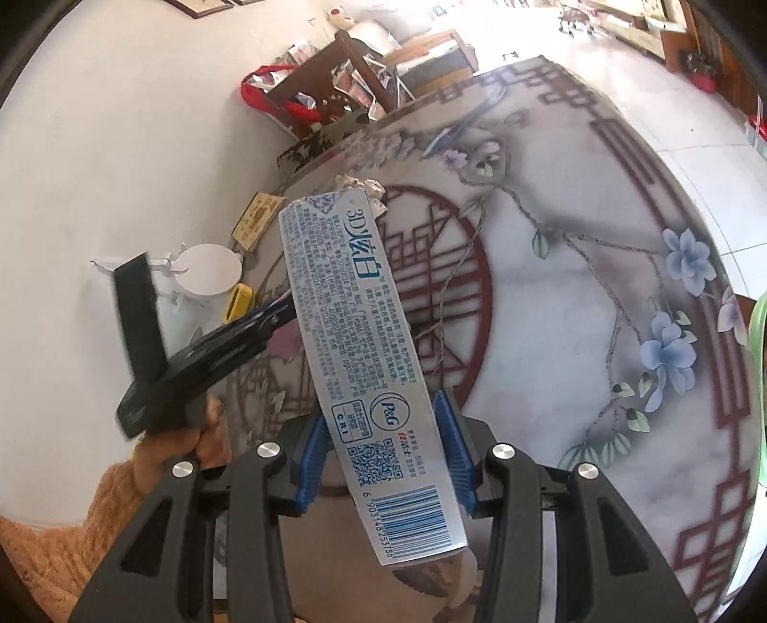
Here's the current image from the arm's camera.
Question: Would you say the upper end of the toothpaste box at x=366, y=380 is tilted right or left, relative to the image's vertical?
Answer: Left

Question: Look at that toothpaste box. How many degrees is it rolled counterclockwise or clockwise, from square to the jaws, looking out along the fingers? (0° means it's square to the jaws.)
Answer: 18 degrees counterclockwise

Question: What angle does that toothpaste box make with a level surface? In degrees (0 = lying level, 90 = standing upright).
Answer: 21 degrees

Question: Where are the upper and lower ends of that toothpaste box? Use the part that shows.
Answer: x=318, y=194 and x=423, y=561

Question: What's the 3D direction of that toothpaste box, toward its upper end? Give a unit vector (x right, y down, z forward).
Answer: (-0.27, -0.94, 0.20)

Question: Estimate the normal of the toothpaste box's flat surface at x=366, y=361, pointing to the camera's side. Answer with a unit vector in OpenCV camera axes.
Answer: (-0.04, -0.20, -0.98)

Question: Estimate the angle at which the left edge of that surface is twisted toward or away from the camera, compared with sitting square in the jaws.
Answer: 2 degrees away from the camera

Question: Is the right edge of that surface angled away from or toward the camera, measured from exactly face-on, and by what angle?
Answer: 5 degrees toward the camera

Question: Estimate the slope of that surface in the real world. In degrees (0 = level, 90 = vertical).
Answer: 36 degrees

